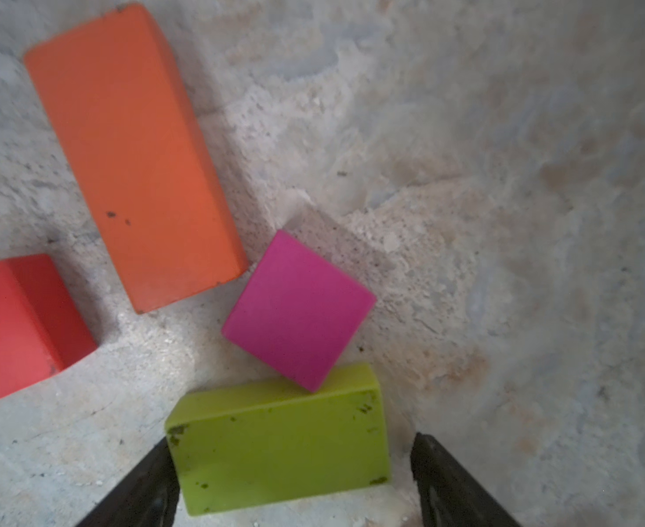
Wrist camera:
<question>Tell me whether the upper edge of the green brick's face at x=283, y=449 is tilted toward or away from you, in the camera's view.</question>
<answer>Toward.</answer>
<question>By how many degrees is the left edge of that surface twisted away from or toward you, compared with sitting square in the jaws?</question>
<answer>0 degrees.</answer>
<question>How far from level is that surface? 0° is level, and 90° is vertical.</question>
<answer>0 degrees.</answer>
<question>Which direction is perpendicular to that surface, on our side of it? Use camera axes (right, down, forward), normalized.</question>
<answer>x=0.09, y=0.14, z=-0.99</answer>
